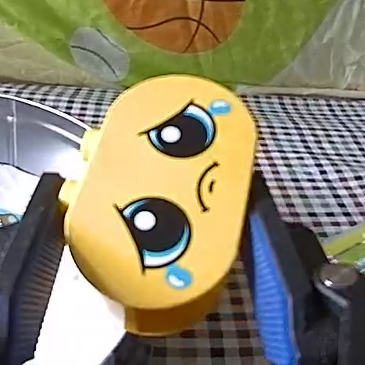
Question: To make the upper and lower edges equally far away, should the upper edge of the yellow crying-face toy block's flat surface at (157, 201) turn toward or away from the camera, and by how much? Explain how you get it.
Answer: Normal (right, down, forward): (0.05, -0.44, -0.90)
Result: turn it toward the camera by 24°

